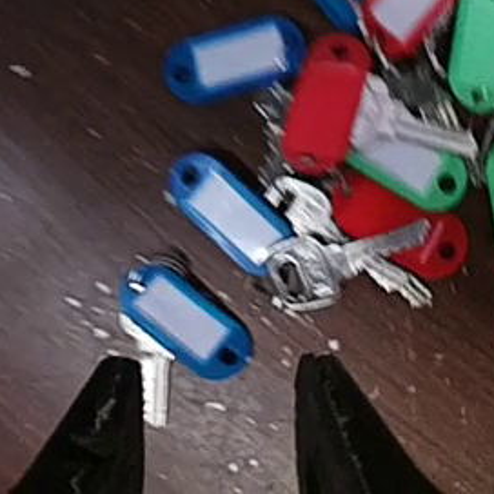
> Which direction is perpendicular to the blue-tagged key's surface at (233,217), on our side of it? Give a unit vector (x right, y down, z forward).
x=-0.21, y=0.19, z=-0.96
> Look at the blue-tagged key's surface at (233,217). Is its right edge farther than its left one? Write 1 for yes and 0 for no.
0
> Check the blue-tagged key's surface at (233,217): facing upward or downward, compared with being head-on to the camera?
Downward
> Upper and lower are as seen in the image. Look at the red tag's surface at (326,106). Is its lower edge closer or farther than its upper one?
Closer
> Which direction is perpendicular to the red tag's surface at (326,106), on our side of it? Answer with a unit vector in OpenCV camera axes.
x=-0.21, y=-0.22, z=-0.95
